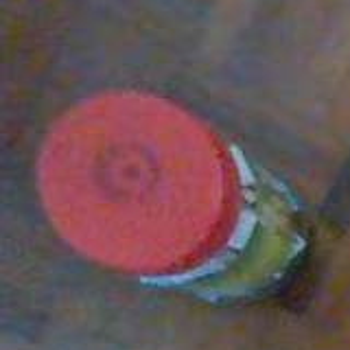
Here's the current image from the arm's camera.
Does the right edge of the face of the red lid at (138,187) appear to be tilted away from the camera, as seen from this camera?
no

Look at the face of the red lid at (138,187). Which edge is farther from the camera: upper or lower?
the upper edge

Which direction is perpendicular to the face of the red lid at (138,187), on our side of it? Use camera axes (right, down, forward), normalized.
[-0.31, -0.17, -0.93]

